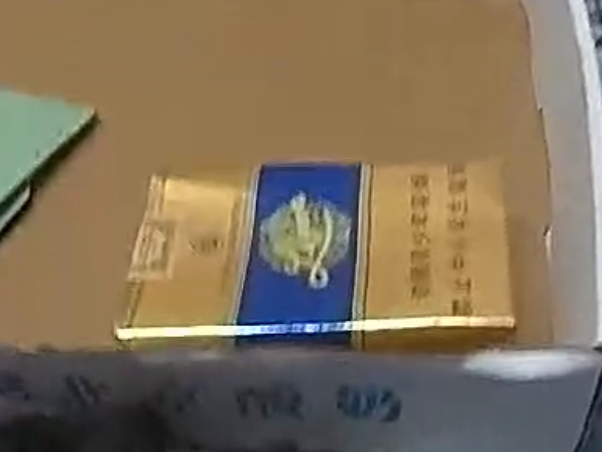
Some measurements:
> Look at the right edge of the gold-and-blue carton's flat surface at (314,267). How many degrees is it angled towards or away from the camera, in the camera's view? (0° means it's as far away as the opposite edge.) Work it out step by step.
Normal (right, down, forward): (-0.14, -0.66, -0.73)
Result: Towards by 10 deg.
